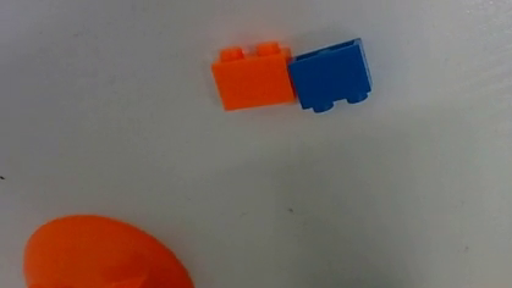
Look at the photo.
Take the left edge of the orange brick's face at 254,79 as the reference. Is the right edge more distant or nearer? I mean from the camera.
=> Nearer
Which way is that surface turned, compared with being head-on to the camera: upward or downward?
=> Down
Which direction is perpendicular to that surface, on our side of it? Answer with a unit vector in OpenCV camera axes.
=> [-0.22, 0.36, -0.91]
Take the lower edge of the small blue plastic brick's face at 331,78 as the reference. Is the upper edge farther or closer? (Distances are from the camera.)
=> Closer
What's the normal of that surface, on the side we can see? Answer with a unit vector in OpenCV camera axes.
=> [-0.21, 0.37, -0.91]
